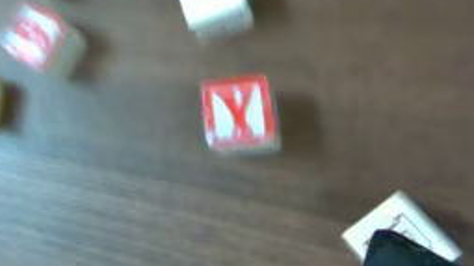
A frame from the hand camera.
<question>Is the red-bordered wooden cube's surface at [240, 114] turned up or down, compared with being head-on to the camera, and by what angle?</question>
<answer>7 degrees up.</answer>
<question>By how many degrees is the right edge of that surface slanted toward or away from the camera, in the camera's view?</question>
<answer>7 degrees toward the camera.</answer>
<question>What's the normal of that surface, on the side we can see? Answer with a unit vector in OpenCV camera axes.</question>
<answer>[-0.13, -0.09, -0.99]</answer>
